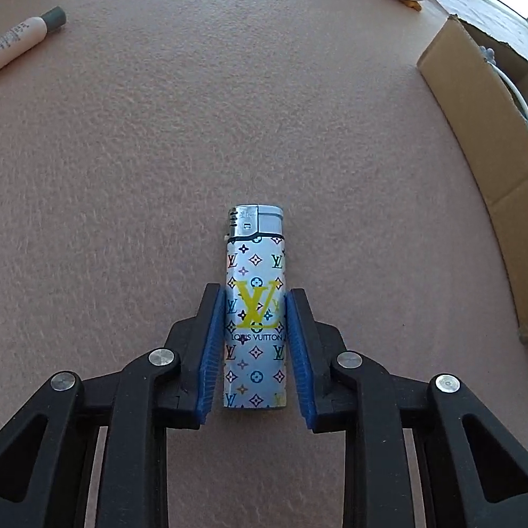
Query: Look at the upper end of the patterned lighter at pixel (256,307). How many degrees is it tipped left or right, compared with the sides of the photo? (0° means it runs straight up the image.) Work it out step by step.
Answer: Ends: upper (259,205); lower (254,408)
Result: Right by 1°.
